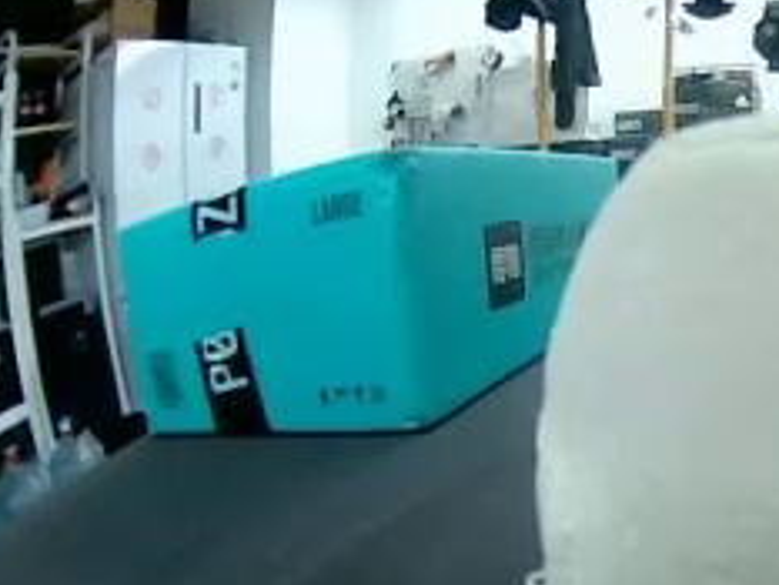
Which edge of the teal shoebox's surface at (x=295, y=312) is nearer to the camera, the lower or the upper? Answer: the upper edge
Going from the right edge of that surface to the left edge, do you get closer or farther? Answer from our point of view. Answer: farther
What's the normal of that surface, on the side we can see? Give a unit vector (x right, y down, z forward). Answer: [-0.55, 0.17, -0.82]
